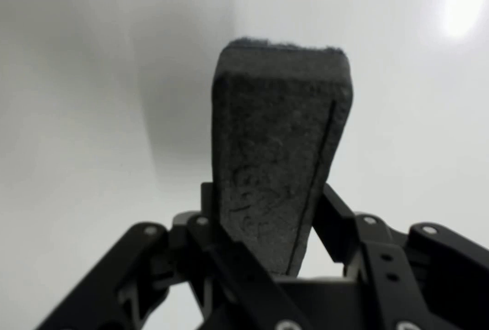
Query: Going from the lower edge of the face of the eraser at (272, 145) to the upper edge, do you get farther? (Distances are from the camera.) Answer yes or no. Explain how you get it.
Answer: Normal (right, down, forward): x=-0.03, y=0.54, z=-0.84
Result: no
